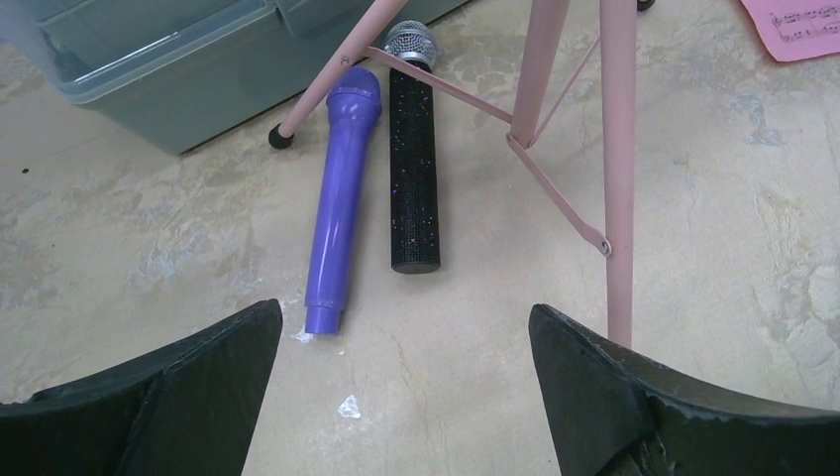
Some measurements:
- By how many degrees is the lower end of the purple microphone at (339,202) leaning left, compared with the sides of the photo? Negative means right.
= 7
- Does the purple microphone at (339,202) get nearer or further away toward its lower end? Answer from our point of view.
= Nearer
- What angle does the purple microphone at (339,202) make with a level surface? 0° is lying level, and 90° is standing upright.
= 4 degrees
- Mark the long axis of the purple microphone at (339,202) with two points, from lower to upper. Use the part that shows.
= (322,334) and (357,66)
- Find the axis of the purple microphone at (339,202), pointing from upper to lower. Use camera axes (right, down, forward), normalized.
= x=-0.07, y=0.96, z=-0.26
